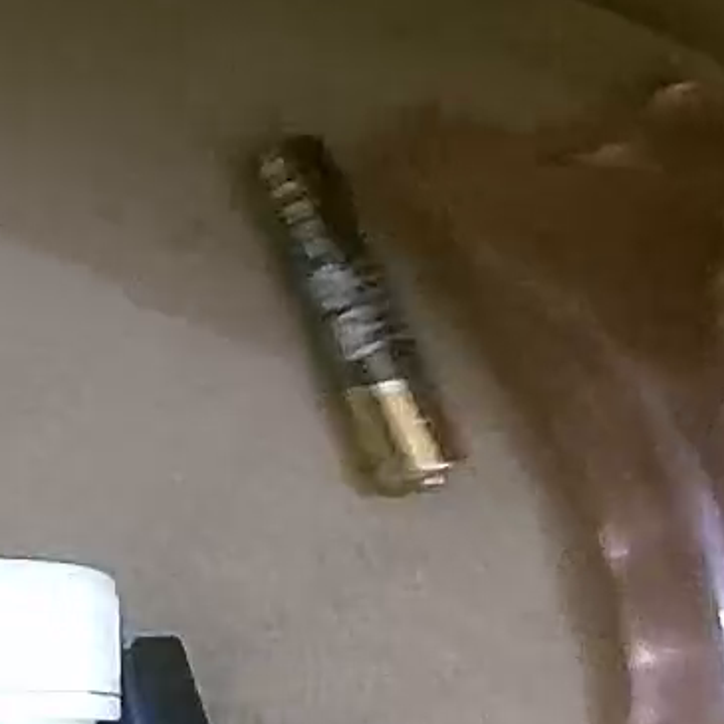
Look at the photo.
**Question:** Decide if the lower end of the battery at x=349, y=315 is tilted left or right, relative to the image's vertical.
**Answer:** Right.

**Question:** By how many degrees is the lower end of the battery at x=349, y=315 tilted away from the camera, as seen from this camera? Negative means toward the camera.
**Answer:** -8

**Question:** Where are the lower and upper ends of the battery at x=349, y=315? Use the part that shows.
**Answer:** x=419, y=495 and x=274, y=136

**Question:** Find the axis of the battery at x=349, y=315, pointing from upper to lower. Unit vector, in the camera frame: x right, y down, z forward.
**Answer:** x=0.37, y=0.92, z=-0.10

